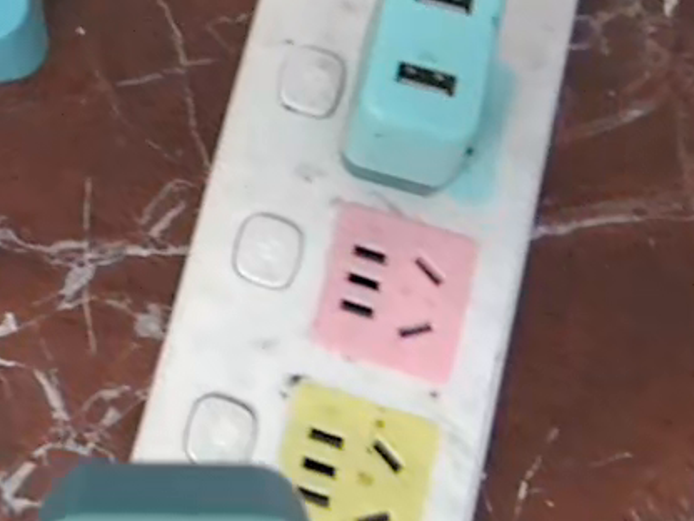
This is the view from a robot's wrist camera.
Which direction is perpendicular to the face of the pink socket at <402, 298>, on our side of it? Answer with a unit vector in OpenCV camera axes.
[0.10, -0.15, -0.98]

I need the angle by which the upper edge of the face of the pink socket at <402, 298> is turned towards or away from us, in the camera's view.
Away by 7°.

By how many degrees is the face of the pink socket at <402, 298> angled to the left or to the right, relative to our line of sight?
Right by 8°.

